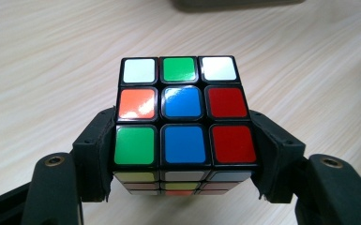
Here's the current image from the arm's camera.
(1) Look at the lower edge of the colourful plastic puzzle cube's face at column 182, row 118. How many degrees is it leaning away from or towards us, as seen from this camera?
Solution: 27° towards us
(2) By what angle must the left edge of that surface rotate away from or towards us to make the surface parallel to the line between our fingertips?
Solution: turn it 1° towards us
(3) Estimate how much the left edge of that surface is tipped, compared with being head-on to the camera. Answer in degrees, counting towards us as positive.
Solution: 4
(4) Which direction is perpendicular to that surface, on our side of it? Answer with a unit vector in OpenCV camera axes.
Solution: x=0.06, y=-0.48, z=-0.87
